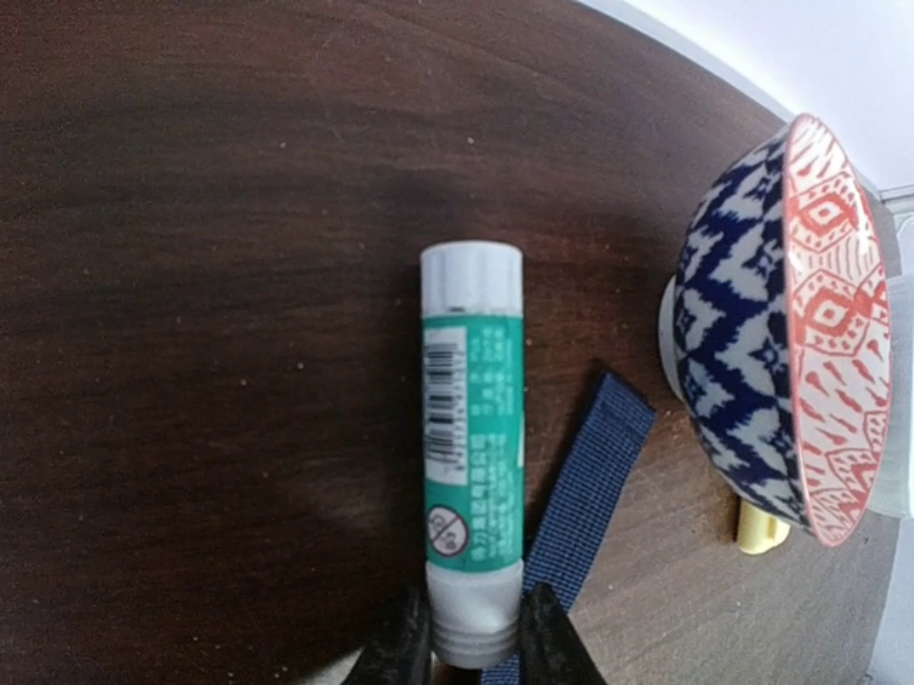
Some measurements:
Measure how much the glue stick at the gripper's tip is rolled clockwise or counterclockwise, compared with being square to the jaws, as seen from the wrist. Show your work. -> Ends: upper (468,241); lower (477,668)
Axis, lower to upper (right, down, forward): (-0.02, -1.00, 0.02)
Fingers: (0.03, -0.38, 0.92)
Result: 2 degrees counterclockwise
